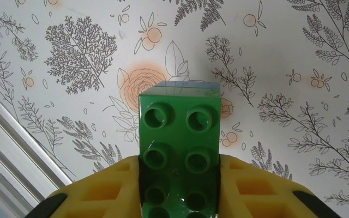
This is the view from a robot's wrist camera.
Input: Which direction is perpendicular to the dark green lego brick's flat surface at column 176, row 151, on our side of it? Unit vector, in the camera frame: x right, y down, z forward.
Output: [-0.13, 0.25, -0.96]
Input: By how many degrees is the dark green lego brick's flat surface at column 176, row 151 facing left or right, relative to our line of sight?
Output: 8° left
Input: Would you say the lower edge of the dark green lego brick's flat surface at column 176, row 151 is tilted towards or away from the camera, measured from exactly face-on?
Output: Away from the camera
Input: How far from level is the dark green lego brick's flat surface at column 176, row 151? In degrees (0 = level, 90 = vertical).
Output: 5°
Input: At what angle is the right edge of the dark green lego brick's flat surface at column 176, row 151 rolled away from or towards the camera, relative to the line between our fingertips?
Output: 7° towards the camera
